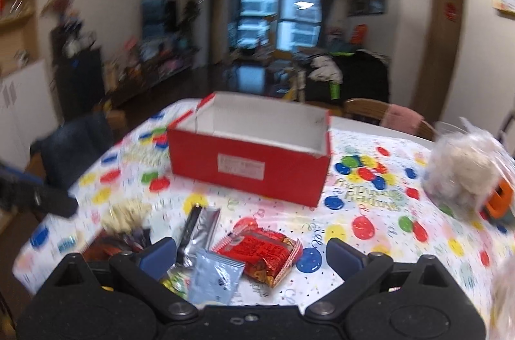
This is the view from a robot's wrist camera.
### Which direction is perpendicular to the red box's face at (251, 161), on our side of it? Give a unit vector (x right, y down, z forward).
x=-0.26, y=0.59, z=-0.77

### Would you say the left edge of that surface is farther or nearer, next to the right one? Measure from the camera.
farther

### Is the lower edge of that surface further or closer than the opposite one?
further

